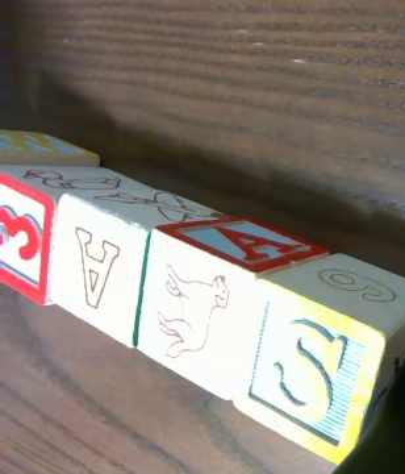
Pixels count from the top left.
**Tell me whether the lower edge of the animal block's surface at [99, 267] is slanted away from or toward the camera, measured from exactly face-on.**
Away

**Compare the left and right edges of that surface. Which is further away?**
Left

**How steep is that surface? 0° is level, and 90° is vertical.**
1°

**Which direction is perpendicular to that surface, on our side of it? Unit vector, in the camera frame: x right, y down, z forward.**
x=-0.72, y=0.12, z=-0.69

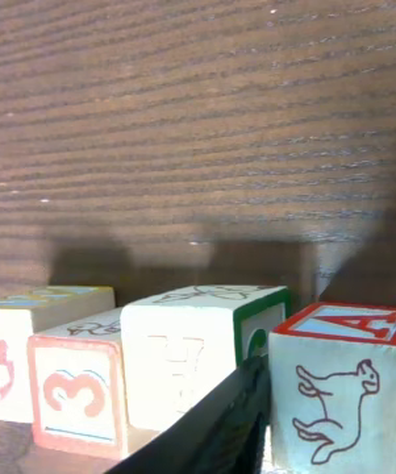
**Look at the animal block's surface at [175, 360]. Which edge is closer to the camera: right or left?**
Right

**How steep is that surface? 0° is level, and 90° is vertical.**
3°

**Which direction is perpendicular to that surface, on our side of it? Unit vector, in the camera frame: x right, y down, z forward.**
x=-0.56, y=0.06, z=-0.83

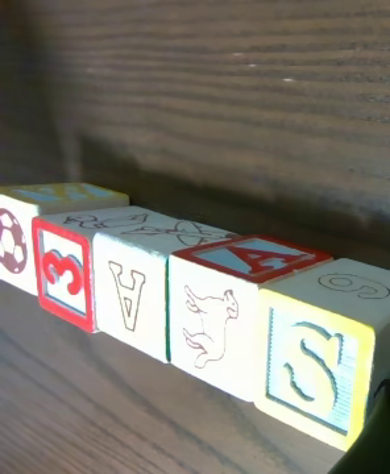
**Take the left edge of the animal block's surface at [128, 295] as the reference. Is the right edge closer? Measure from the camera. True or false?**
True

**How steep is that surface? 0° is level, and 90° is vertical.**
2°

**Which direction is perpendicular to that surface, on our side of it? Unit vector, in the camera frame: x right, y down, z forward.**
x=-0.80, y=0.14, z=-0.59

